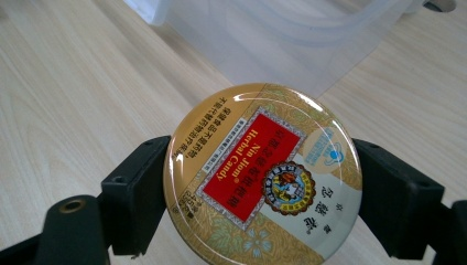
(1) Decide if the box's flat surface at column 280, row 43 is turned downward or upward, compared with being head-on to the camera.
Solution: upward
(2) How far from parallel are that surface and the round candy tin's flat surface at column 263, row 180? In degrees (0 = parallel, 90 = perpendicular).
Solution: 7 deg
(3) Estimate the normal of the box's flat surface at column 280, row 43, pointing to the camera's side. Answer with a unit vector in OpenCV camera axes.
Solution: [0.03, -0.43, -0.90]
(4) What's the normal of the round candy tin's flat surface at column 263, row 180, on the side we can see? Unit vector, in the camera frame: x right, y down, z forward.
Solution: [-0.04, -0.35, -0.94]
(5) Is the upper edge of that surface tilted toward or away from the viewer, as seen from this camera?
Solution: away from the viewer
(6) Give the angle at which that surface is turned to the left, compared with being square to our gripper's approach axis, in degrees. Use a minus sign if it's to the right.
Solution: 3
